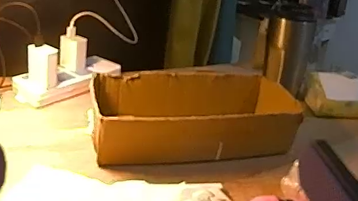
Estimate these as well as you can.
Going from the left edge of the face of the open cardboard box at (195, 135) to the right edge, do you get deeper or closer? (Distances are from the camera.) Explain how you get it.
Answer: Normal (right, down, forward): x=0.25, y=0.57, z=-0.78
Result: deeper
